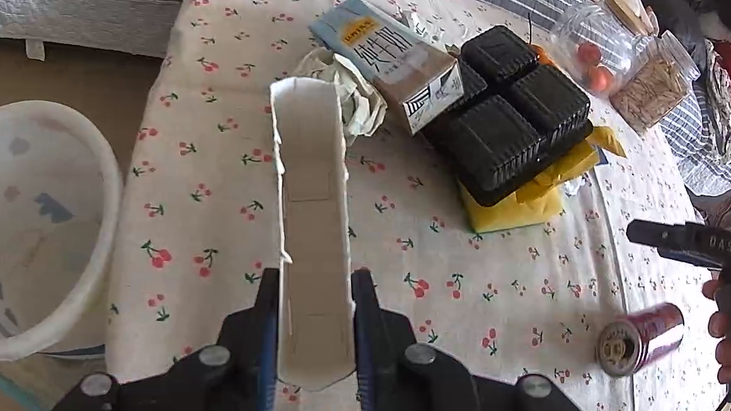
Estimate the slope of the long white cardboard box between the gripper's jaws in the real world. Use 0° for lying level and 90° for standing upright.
7 degrees
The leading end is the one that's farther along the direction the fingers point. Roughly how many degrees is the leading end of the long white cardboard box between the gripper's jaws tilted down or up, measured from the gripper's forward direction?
54 degrees up
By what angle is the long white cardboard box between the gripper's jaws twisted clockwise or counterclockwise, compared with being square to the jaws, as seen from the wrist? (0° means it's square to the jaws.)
4 degrees counterclockwise
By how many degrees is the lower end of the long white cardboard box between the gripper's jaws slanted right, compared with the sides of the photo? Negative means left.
3
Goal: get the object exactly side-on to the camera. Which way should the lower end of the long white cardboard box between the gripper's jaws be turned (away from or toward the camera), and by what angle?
turn it 16 degrees away from the camera
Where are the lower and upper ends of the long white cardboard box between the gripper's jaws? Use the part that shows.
(322,390) and (307,74)
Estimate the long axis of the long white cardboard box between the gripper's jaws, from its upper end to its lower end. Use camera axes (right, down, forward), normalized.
x=0.09, y=0.95, z=-0.30
